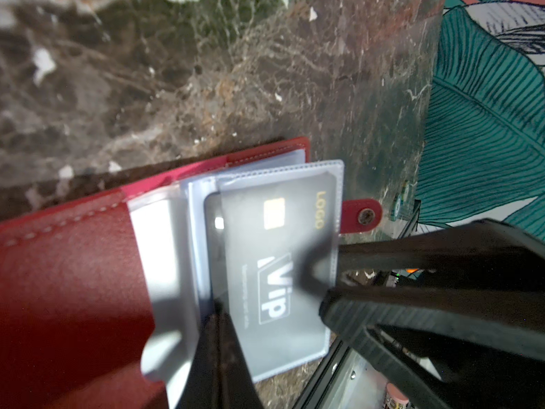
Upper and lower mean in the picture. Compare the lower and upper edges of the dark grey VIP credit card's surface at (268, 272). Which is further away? The lower edge.
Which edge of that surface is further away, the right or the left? The right edge.
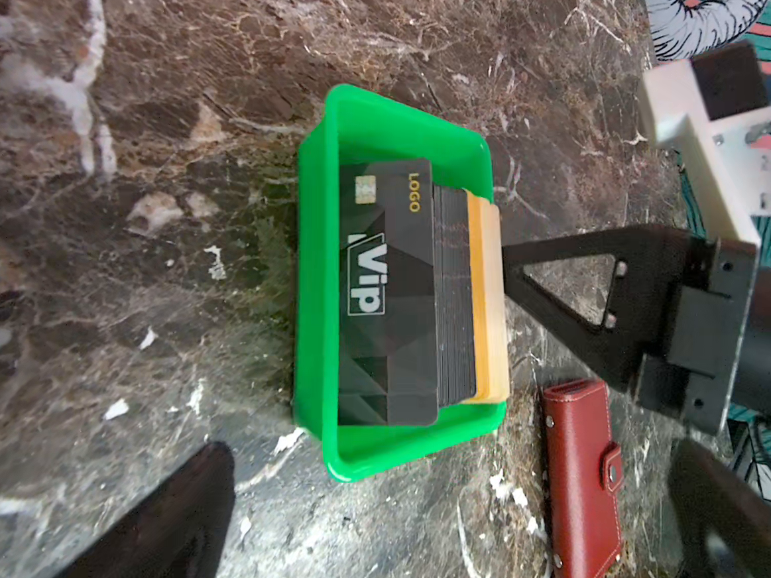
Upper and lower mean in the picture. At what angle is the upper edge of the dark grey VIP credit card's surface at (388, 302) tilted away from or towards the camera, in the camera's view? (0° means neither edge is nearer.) 5 deg towards the camera.
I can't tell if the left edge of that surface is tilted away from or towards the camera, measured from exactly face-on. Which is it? Away from the camera.
